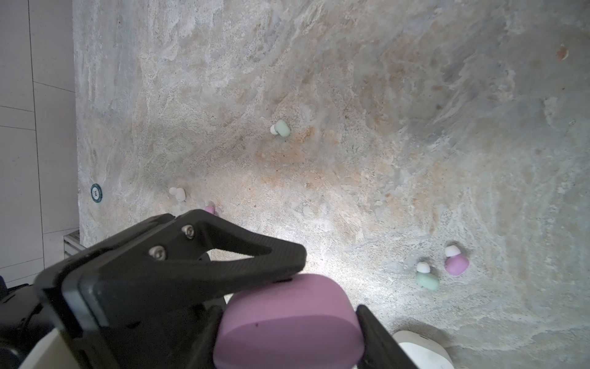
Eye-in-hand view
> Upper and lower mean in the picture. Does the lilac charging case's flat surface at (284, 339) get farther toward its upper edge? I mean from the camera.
Nope.
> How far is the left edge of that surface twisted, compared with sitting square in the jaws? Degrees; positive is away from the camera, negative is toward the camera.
0
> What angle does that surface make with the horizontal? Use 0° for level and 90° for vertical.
26 deg.
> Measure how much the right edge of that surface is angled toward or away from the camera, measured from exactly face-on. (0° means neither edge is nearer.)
Away by 1 deg.
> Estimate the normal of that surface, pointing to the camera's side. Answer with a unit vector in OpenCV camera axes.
(0.06, 0.22, -0.97)
